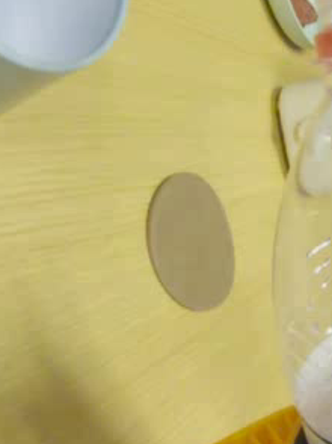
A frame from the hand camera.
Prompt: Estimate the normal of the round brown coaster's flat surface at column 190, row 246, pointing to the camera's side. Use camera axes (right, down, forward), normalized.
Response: (0.75, -0.20, -0.63)

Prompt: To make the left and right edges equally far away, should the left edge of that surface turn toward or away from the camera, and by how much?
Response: Turn it away from the camera by 52 degrees.

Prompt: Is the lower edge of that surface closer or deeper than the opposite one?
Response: Closer.

